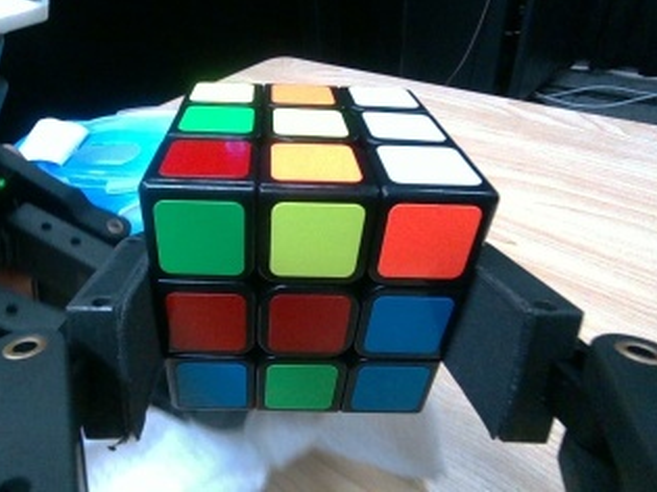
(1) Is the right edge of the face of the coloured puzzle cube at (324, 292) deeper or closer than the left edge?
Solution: Deeper
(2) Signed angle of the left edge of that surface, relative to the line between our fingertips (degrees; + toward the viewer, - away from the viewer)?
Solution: -1
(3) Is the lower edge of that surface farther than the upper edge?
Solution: Yes
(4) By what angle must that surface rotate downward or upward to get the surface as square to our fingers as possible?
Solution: Turn it 13° up
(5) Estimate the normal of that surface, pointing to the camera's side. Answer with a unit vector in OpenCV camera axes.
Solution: [0.13, 0.52, -0.85]
